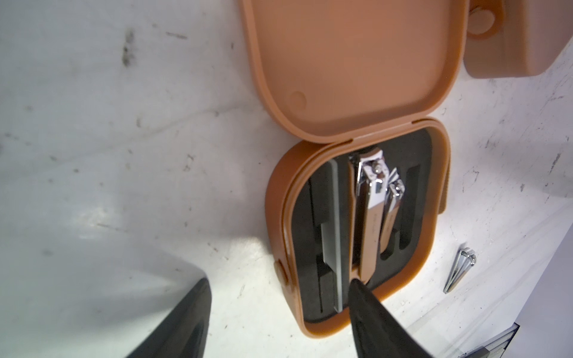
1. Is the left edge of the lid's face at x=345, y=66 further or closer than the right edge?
Closer.
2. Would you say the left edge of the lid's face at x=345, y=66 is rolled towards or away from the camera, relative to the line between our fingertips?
Towards.
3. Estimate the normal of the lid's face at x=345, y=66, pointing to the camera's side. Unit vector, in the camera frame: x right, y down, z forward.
(0.40, 0.25, -0.88)
